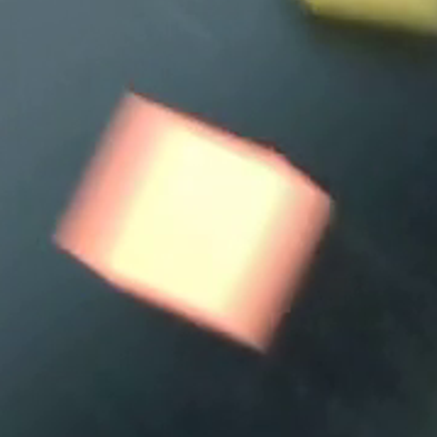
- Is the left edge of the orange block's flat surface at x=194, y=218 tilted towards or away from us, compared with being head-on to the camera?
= away from us
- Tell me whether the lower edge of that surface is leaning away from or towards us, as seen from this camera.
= towards us
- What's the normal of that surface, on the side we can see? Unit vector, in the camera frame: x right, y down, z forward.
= (-0.16, -0.20, -0.97)
